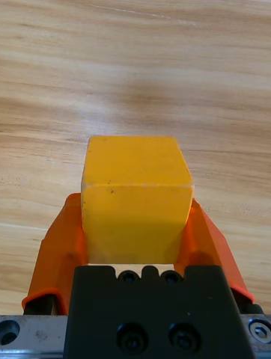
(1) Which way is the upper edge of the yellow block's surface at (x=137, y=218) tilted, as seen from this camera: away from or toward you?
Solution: Toward me.
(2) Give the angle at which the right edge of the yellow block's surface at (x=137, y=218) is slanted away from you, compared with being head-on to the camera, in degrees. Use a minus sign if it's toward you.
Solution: 4
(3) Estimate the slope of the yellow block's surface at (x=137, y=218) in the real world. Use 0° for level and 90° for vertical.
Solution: 10°.
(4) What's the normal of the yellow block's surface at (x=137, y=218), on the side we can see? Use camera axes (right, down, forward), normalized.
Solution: (0.06, 0.53, -0.84)
